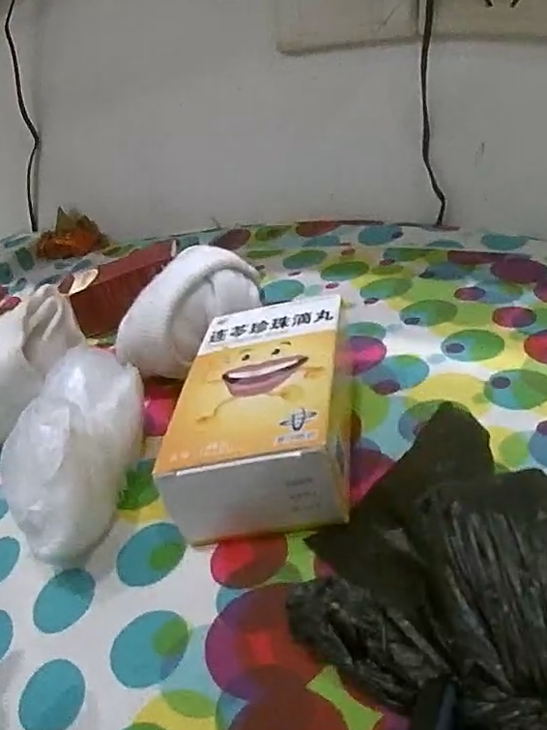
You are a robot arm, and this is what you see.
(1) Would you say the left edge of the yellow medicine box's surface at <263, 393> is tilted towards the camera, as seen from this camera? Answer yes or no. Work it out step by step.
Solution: Normal (right, down, forward): [-0.25, -0.82, -0.51]
Result: no
